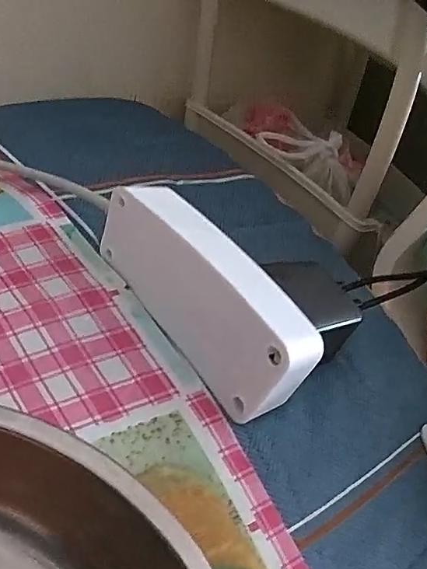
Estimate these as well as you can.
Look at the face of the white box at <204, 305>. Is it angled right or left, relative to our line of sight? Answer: left
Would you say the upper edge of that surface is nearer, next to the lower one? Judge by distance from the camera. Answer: yep
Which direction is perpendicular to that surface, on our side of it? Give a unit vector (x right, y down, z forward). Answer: x=-0.65, y=0.13, z=-0.75
